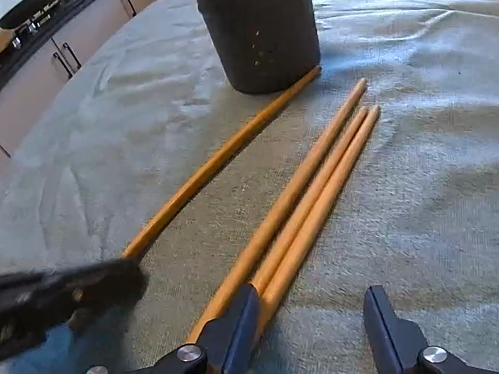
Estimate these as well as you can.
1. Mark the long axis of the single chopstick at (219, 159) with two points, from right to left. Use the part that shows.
(321, 68) and (126, 259)
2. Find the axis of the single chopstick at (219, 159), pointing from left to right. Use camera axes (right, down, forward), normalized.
[0.67, -0.70, 0.26]
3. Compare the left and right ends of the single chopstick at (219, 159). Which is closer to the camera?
the left end
